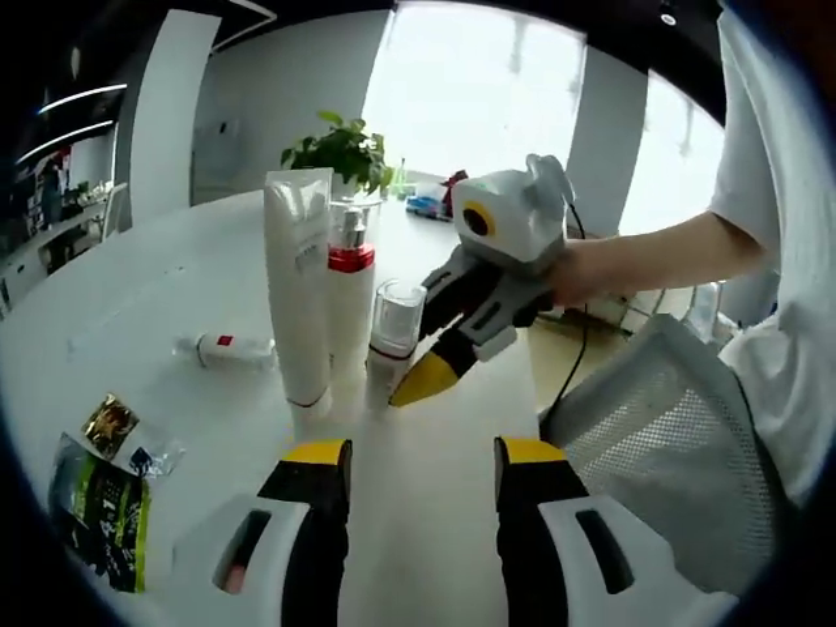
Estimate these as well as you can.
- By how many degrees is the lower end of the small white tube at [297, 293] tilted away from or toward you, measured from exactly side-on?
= away by 33°
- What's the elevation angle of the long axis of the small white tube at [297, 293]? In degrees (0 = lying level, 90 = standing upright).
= 88°
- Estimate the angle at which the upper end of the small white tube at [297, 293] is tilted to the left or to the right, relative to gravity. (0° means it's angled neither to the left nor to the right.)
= left by 1°
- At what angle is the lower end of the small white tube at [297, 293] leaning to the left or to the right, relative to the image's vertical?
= right by 3°
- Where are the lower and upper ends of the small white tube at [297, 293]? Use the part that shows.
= [312, 417] and [300, 168]
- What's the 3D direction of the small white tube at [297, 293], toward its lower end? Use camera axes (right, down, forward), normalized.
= [-0.16, 0.86, 0.49]
